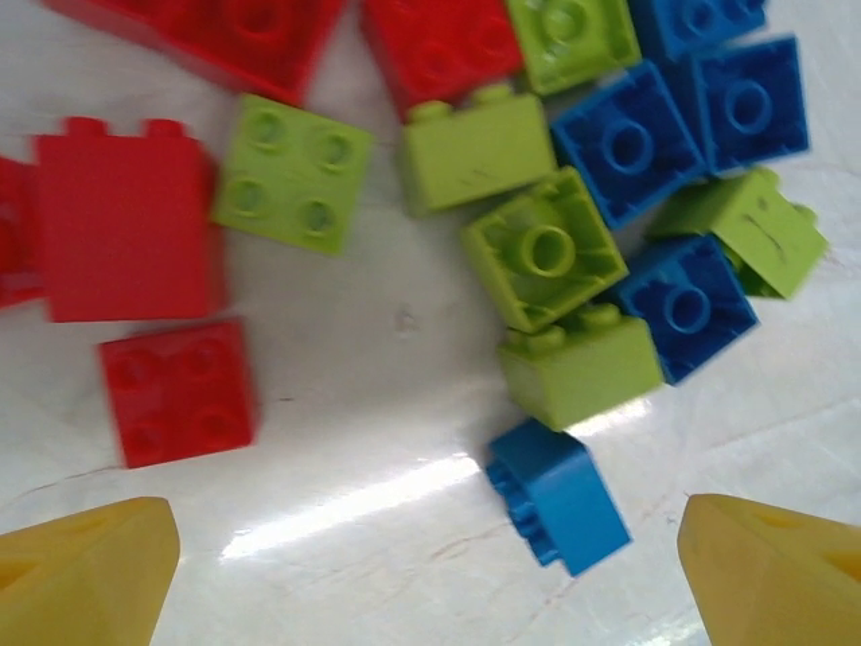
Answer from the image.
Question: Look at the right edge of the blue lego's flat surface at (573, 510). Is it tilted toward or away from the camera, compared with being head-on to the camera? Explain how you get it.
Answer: Normal (right, down, forward): [0.16, 0.10, -0.98]
Result: Away

